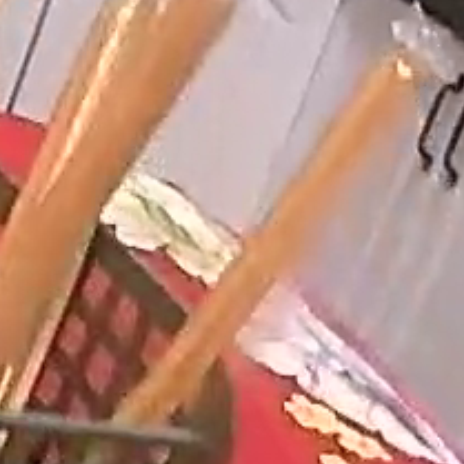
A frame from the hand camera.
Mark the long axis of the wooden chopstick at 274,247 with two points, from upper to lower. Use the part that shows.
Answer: 409,58 and 130,433
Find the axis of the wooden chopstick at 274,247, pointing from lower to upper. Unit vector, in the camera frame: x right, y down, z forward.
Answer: x=0.61, y=-0.78, z=-0.13
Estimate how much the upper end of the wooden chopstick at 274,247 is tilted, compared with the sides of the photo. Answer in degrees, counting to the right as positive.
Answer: 37
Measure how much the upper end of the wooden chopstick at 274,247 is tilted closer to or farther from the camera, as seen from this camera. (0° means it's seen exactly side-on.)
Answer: 7° closer to the camera
